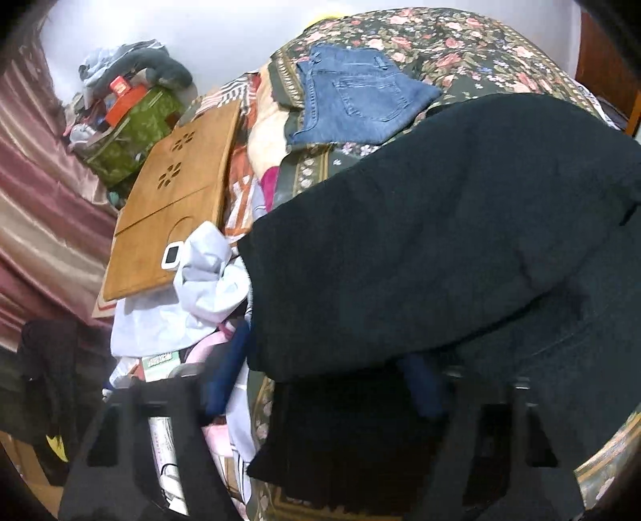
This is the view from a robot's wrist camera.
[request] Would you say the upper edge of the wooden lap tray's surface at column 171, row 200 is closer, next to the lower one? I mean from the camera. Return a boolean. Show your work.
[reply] Normal (right, down, forward): [-0.25, -0.41, -0.88]
Result: False
